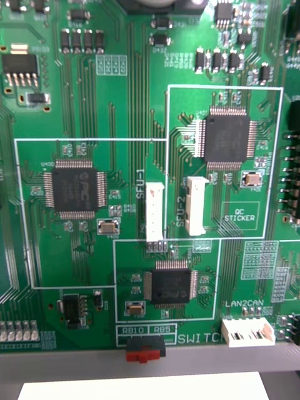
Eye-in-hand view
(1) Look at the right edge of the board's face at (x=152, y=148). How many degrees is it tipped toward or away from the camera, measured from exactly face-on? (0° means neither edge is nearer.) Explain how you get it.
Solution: Normal (right, down, forward): (0.07, 0.25, -0.97)
Result: Away by 5°
